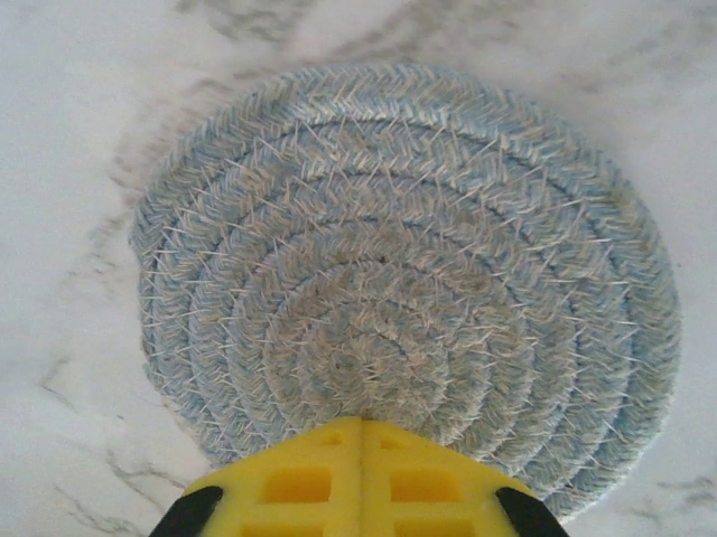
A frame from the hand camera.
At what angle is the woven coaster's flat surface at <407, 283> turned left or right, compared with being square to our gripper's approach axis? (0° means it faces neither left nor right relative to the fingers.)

9 deg left.

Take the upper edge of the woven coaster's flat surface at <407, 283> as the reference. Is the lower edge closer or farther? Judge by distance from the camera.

Farther.

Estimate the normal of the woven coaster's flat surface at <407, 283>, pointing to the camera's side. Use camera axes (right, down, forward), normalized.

[-0.16, 0.32, -0.93]

